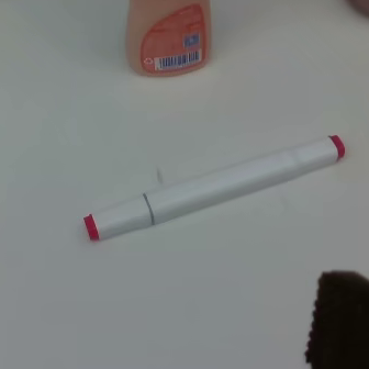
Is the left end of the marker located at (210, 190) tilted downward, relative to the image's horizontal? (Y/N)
Y
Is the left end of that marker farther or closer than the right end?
Closer
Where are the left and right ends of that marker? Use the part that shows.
(86, 232) and (344, 145)
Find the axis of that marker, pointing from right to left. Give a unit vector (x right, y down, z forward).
x=-0.92, y=0.32, z=-0.22
